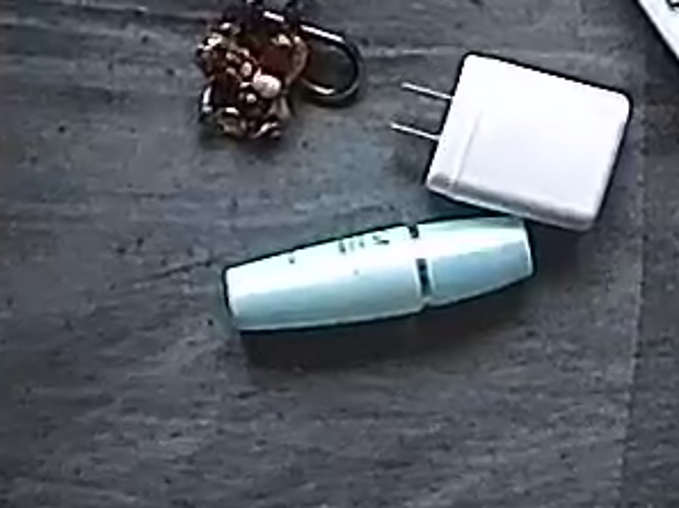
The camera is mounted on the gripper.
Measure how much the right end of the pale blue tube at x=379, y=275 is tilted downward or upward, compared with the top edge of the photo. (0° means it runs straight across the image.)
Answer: Upward by 10°.
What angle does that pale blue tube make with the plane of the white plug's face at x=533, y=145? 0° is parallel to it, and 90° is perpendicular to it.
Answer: 2°.
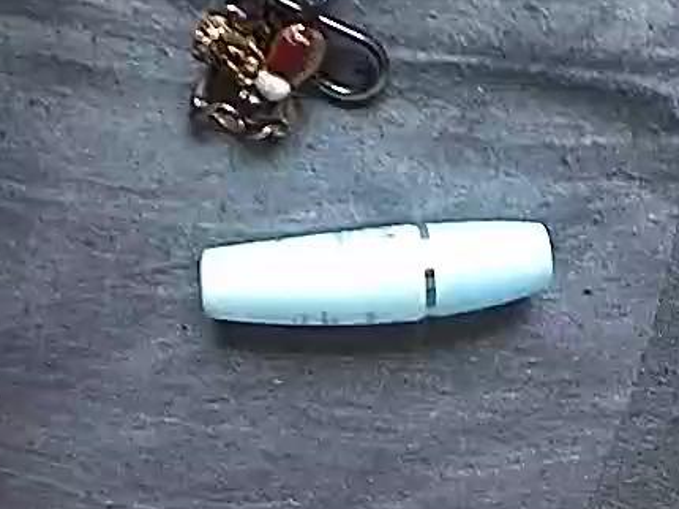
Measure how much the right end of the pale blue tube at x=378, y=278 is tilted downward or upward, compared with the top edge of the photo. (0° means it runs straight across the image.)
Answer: Upward by 5°.
